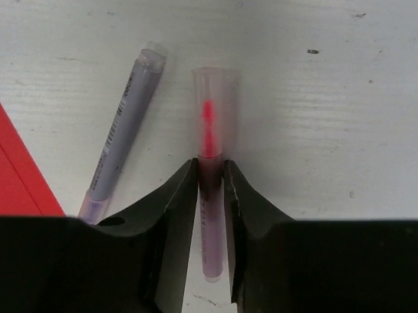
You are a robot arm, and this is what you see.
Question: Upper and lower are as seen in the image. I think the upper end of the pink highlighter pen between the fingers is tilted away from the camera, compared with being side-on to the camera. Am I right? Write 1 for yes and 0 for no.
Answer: 0

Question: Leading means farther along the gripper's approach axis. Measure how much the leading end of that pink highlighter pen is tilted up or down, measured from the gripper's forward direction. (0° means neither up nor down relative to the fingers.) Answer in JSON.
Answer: {"direction": "up", "degrees": 62}

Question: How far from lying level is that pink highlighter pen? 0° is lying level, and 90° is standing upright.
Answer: 1 deg

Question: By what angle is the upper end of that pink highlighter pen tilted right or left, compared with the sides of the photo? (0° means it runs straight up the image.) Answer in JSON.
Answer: {"direction": "left", "degrees": 2}

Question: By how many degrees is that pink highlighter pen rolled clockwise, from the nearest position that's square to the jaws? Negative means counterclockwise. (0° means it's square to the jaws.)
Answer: -1

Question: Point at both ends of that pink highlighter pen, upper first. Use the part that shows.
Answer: (x=207, y=67) and (x=213, y=282)

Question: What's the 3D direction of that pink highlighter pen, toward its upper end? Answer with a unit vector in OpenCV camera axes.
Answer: x=-0.03, y=-0.89, z=-0.45

